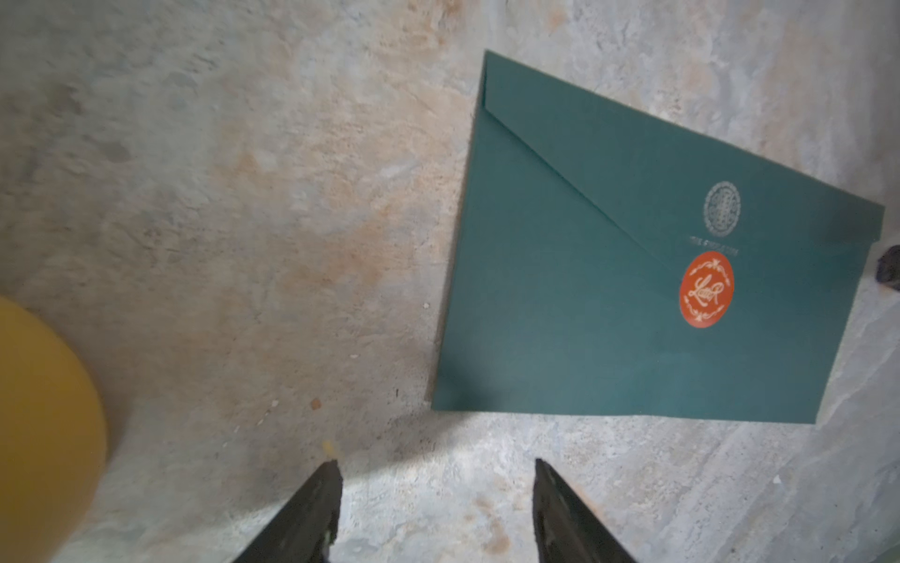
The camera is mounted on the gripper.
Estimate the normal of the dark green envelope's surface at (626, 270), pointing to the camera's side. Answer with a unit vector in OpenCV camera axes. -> [0.29, 0.14, -0.95]
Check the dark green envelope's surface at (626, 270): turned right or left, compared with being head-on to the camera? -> right
